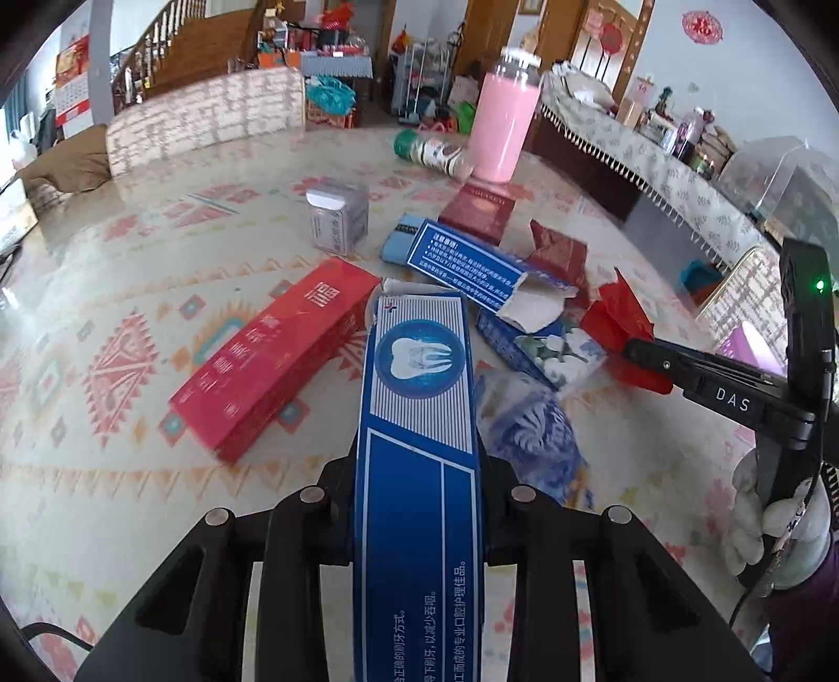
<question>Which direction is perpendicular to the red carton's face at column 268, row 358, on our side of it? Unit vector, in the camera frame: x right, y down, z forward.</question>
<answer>[0.17, -0.60, -0.78]</answer>
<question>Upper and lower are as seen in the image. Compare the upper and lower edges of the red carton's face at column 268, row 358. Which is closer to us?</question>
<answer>The lower edge.</answer>
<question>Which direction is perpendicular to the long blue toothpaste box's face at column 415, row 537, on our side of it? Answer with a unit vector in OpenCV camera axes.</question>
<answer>[0.04, -0.62, -0.79]</answer>
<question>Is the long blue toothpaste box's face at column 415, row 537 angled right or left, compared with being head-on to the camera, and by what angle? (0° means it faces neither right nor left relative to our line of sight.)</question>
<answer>2° right.</answer>
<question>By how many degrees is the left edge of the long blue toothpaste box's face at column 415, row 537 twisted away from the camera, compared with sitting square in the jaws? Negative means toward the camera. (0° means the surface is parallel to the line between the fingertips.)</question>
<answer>-1</answer>
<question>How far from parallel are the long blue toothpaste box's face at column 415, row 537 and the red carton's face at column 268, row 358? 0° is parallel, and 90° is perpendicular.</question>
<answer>7°.</answer>
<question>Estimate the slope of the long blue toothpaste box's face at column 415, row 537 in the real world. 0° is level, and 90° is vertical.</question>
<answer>6°.</answer>
